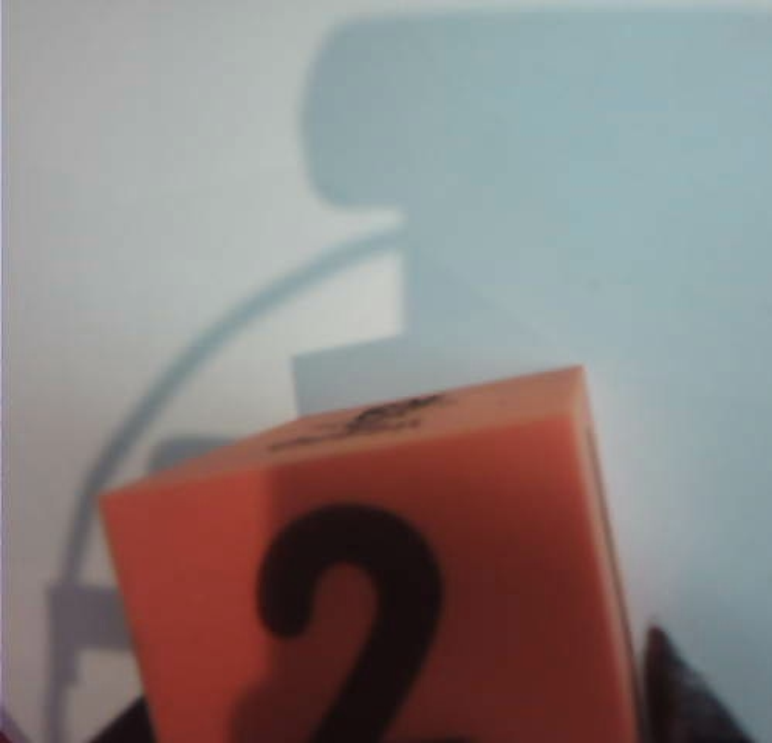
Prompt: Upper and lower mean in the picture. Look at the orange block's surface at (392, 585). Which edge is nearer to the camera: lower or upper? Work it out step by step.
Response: Normal (right, down, forward): x=-0.24, y=0.11, z=-0.96
Result: Upper.

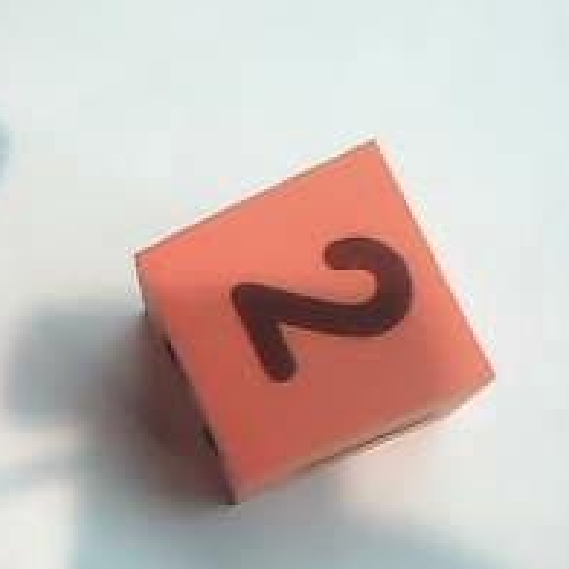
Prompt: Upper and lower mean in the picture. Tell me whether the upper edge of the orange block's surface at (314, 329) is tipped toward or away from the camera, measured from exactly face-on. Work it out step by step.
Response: Normal (right, down, forward): x=0.03, y=-0.24, z=-0.97
Result: Away.

